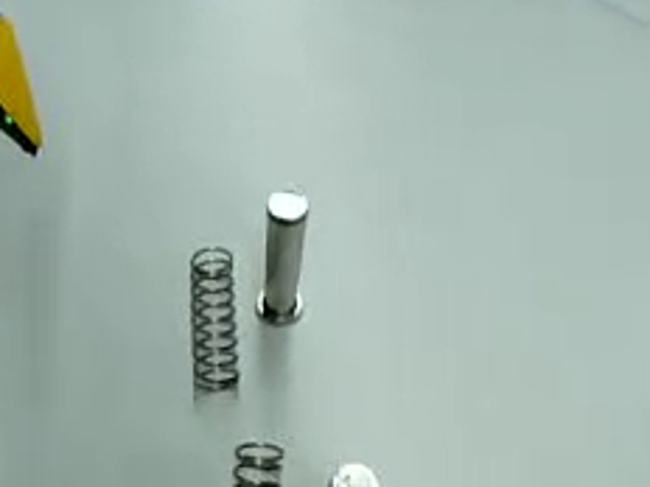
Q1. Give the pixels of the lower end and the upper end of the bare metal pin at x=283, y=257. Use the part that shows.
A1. x=278, y=323 and x=289, y=190

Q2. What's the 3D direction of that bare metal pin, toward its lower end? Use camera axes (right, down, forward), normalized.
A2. (-0.11, 0.61, 0.78)

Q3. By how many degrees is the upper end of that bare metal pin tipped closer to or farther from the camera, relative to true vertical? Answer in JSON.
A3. {"direction": "none", "degrees": 0}

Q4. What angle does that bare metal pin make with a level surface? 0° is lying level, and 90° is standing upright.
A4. 89 deg

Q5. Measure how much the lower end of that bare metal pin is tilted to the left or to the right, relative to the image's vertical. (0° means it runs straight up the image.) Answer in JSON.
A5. {"direction": "left", "degrees": 5}

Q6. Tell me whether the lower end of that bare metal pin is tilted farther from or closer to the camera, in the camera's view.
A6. Farther

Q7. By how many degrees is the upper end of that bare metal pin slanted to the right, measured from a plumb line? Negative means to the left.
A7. 0

